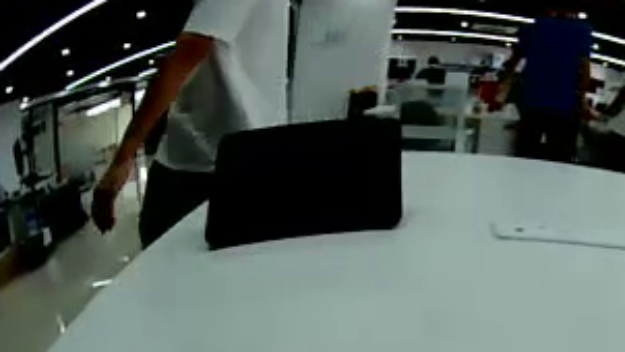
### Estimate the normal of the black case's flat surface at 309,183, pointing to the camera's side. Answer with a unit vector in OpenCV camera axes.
(-0.15, -0.39, -0.91)

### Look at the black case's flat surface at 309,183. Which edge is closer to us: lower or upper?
lower

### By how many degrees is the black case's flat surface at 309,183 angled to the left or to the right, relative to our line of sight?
10° left

